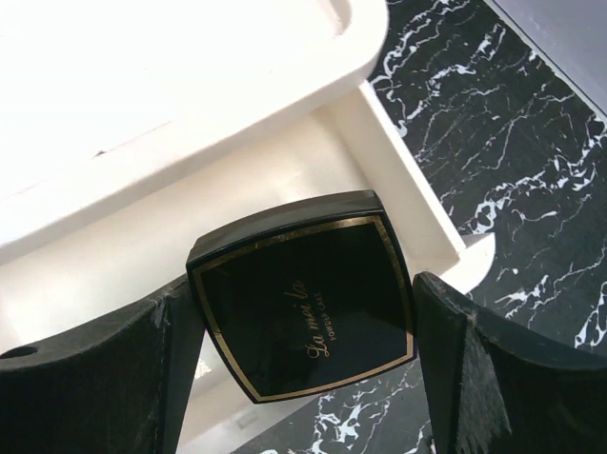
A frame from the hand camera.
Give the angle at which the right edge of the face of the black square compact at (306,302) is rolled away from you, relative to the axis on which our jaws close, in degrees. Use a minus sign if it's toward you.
3
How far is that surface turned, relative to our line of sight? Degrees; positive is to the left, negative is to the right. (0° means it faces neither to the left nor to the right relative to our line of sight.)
-1
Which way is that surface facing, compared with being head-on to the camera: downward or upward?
Downward.
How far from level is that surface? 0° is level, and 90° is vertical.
30°.
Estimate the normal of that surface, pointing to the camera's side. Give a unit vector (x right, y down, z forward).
[0.01, 0.41, -0.91]
